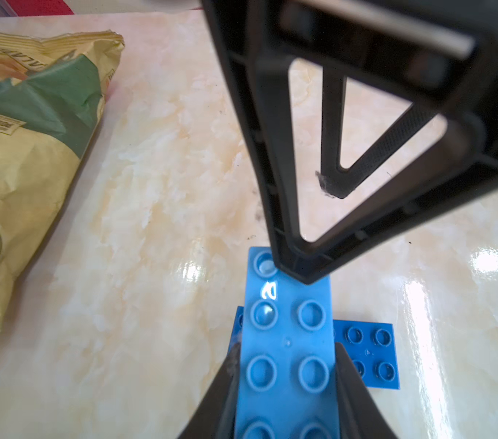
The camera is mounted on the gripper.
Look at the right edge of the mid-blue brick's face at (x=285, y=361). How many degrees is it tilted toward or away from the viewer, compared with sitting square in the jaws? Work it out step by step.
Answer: Normal (right, down, forward): [-0.06, -0.42, -0.90]
Line between the fingertips: [0.99, 0.00, -0.15]
Result: 5 degrees away from the viewer
